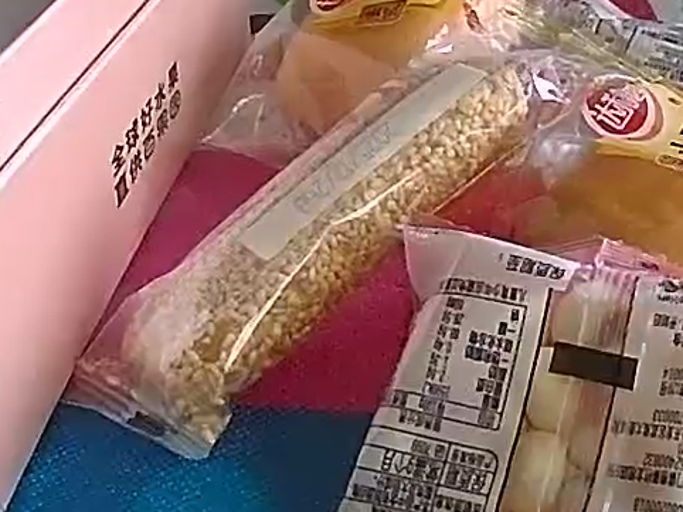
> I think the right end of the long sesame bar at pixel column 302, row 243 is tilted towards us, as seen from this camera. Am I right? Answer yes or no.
No
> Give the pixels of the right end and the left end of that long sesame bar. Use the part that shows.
column 511, row 58 and column 100, row 435
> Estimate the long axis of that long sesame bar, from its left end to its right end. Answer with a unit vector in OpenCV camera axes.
[0.70, -0.66, 0.27]
